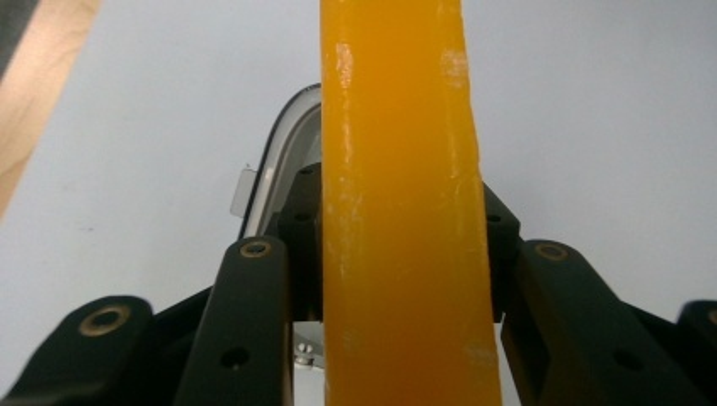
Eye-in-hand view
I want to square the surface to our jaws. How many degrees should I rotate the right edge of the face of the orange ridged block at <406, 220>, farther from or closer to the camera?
turn it 1° closer to the camera
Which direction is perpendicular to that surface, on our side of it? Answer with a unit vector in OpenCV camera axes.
[0.02, -0.17, -0.98]
